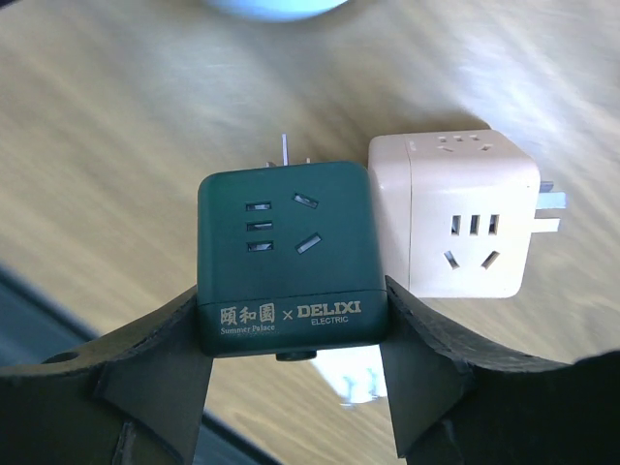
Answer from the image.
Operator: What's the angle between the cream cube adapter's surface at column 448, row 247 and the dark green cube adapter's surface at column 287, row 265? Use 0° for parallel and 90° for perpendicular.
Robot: 36°.
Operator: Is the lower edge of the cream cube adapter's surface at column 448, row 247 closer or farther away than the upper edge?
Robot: Farther away.
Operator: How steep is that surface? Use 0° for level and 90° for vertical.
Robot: 7°.
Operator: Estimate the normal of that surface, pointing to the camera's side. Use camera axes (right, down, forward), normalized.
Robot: (-0.09, 0.38, -0.92)
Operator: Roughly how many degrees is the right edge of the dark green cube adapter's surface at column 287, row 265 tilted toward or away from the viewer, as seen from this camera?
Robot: Toward by 4°.
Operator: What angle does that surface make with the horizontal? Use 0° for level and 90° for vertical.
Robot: 42°.
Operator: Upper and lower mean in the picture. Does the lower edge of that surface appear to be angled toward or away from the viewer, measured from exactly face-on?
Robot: Toward.
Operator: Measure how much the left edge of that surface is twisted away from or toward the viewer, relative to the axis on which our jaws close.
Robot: 0°.
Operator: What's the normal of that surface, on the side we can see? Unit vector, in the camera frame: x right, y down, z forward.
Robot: (-0.01, -0.23, -0.97)
